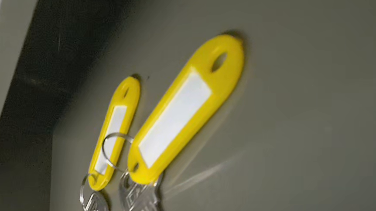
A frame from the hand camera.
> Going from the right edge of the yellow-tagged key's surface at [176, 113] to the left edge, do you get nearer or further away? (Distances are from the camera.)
Further away.
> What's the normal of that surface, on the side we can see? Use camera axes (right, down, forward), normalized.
(-0.65, -0.06, -0.75)
